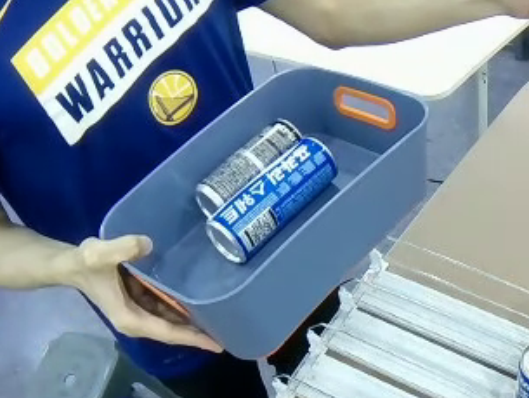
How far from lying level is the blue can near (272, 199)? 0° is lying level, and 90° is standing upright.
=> 0 deg
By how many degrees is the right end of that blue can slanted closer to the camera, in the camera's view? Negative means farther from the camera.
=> -22
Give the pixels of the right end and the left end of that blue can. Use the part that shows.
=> (327, 149) and (218, 249)
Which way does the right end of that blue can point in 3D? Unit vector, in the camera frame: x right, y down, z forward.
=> [0.69, -0.63, 0.36]
